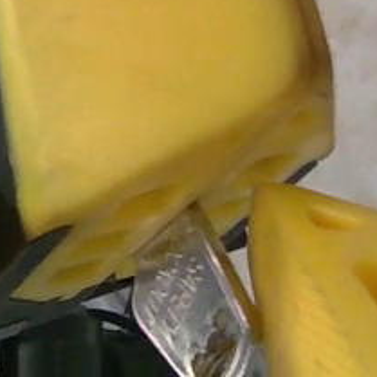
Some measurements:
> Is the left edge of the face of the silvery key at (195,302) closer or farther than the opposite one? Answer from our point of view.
farther
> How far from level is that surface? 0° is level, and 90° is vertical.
16 degrees
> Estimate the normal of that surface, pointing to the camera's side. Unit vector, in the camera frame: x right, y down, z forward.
(-0.73, 0.07, -0.68)
